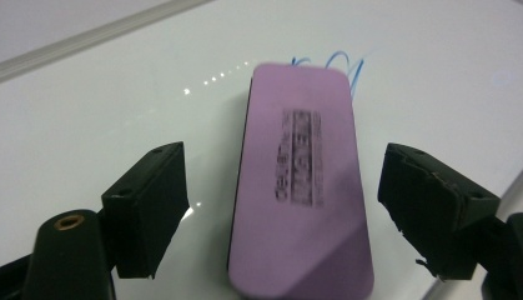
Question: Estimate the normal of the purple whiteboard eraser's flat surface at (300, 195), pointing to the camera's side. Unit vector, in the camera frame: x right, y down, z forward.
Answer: [0.05, -0.52, -0.85]

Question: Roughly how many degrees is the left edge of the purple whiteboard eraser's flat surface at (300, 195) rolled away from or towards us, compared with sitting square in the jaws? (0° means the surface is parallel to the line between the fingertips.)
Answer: 2 deg towards

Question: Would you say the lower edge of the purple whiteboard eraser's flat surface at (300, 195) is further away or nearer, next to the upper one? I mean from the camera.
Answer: Nearer

